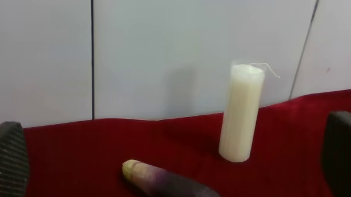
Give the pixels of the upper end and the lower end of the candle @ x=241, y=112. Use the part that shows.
x=250, y=64 and x=231, y=161

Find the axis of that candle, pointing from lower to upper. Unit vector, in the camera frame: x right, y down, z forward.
x=0.09, y=-0.86, z=-0.50

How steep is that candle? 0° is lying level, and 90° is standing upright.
87°

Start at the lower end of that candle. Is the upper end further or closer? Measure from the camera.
closer

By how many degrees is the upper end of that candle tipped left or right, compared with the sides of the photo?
11° right

